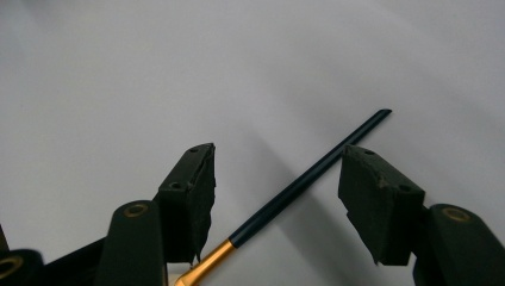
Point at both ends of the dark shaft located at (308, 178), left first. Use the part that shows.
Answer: (231, 243) and (388, 108)
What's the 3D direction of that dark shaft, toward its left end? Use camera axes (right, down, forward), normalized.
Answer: [-0.77, 0.64, -0.06]
